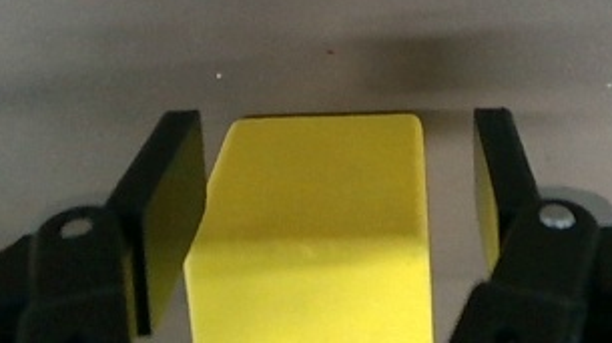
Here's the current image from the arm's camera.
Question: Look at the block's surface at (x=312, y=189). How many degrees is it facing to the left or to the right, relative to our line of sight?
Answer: to the left by 9 deg

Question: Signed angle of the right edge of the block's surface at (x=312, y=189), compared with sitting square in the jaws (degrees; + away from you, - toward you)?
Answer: -2

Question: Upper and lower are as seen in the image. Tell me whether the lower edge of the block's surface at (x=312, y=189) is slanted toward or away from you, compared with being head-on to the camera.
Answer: toward me

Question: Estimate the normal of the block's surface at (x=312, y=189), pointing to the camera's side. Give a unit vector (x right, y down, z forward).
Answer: x=-0.10, y=-0.81, z=-0.59

